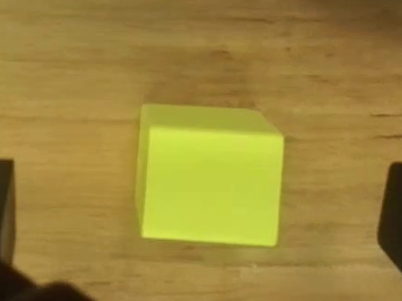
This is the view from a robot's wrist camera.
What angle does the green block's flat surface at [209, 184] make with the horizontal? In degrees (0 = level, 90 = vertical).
5 degrees
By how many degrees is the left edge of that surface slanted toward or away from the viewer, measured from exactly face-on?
6 degrees toward
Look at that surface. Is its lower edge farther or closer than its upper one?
Farther
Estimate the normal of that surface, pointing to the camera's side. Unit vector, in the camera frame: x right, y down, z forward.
[0.10, 0.15, -0.98]
